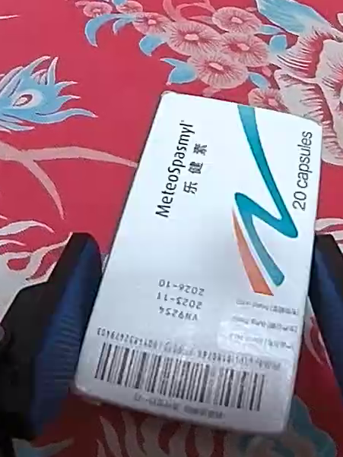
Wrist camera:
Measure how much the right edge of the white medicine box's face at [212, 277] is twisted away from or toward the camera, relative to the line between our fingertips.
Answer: 3 deg away
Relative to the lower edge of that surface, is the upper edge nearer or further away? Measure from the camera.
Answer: Further away
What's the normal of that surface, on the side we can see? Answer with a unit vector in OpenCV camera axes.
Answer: [-0.01, -0.40, -0.92]
